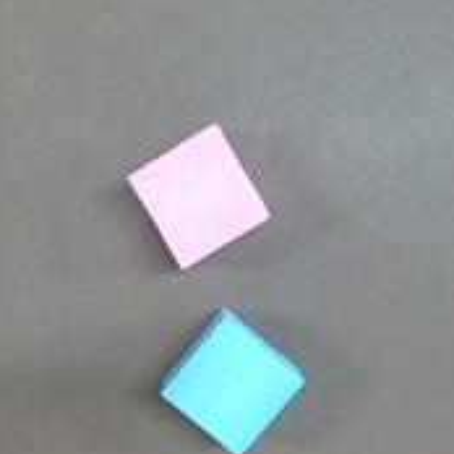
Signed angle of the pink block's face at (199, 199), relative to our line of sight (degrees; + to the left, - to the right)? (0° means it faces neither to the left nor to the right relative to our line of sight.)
0
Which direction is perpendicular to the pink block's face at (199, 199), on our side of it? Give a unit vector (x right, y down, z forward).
(0.02, 0.01, -1.00)
